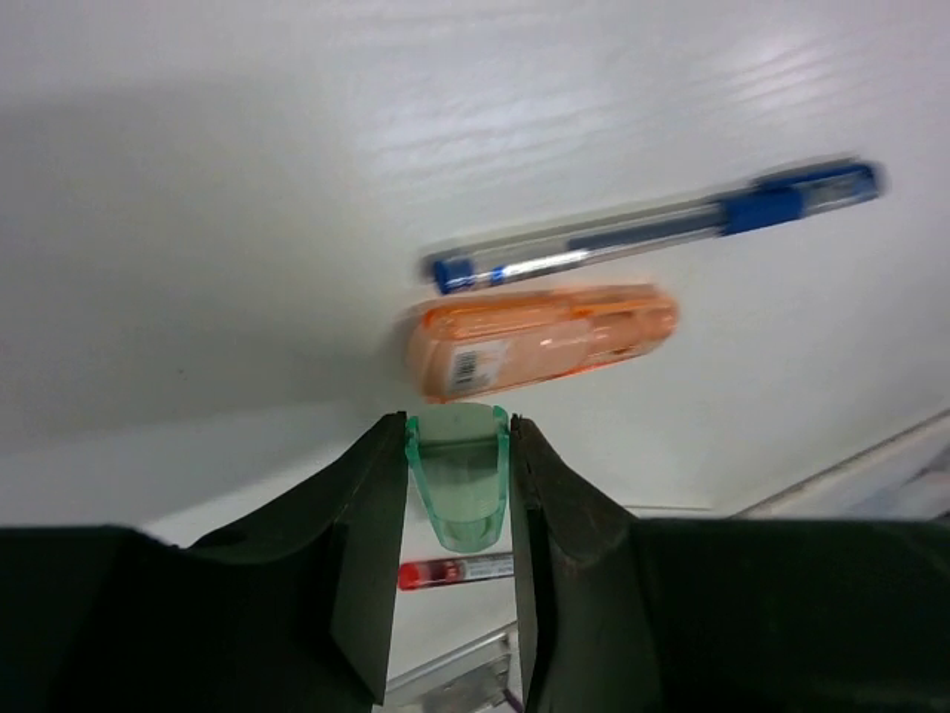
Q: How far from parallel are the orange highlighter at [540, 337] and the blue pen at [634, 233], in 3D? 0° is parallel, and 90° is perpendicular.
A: 10°
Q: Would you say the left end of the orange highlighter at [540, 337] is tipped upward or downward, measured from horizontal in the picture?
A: Down
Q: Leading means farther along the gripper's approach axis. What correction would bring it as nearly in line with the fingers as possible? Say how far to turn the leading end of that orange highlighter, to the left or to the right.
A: Turn it left by 65°
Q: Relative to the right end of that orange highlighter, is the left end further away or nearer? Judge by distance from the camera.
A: Nearer
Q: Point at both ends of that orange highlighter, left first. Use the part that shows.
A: [408, 362] and [678, 311]
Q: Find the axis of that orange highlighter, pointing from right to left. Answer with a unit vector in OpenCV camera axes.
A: (-0.88, 0.17, -0.45)
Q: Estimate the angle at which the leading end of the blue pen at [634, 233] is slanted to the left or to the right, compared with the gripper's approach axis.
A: Right by 67°
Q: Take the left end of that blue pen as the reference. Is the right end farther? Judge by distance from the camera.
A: Yes
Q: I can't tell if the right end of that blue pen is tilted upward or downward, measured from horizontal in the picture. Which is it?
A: Up
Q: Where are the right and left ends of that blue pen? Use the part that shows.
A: [879, 177] and [434, 280]
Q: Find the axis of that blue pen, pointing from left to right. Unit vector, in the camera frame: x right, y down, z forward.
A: (0.92, -0.26, 0.31)
